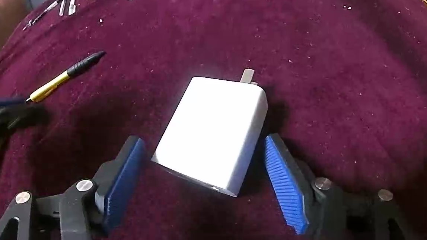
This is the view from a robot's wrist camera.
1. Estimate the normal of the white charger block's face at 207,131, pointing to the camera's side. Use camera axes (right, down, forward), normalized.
x=-0.30, y=-0.45, z=-0.84
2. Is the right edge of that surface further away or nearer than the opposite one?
Nearer.
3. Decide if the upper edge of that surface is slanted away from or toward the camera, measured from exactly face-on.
Away.
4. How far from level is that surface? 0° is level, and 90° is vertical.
1 degree.
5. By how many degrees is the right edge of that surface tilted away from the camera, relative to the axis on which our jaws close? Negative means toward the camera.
-20
